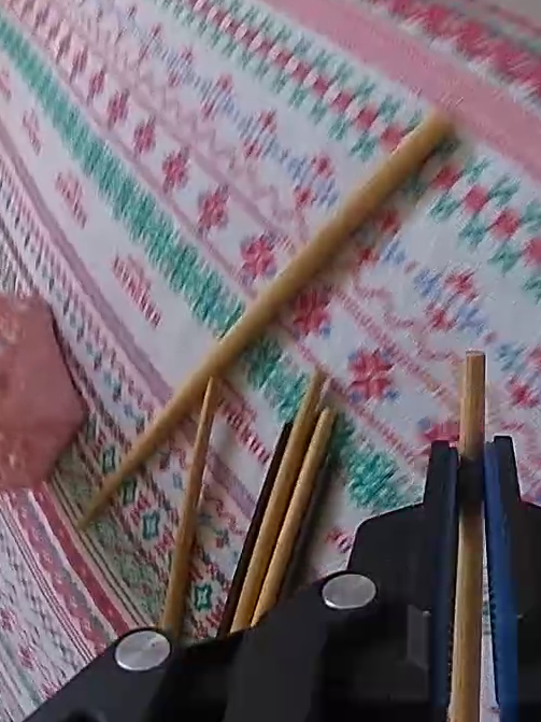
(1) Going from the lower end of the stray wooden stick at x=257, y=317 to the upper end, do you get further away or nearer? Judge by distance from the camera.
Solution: Nearer.
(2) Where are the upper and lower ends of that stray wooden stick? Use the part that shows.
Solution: x=449, y=117 and x=80, y=527
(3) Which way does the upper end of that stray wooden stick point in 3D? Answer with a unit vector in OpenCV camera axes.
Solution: (0.58, -0.59, -0.56)
